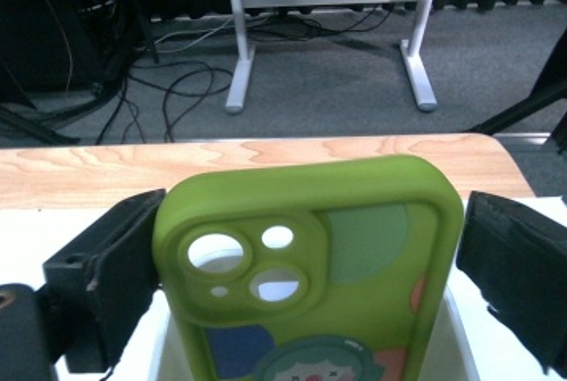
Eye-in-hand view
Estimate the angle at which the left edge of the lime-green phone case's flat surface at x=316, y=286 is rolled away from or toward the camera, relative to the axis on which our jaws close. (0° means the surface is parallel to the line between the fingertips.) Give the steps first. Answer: Normal (right, down, forward): (0.10, 0.46, -0.88)
Line between the fingertips: (1.00, 0.01, 0.02)
Result: Toward the camera by 5°
